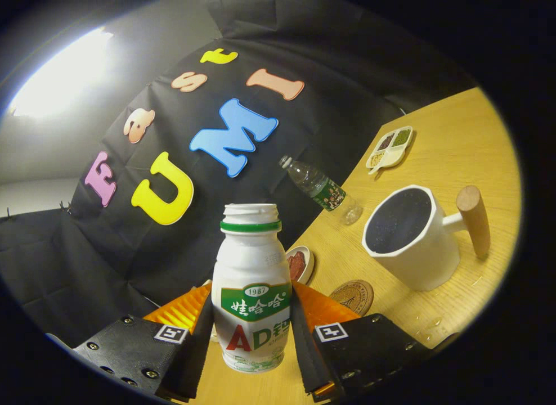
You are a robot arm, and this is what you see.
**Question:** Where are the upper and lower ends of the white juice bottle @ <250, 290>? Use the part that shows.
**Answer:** <247, 203> and <254, 373>

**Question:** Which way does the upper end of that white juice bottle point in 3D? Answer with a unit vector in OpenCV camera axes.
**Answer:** [-0.05, -0.98, 0.17]

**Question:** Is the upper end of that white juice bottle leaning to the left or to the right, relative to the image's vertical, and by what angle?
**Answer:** To the left by 3 deg

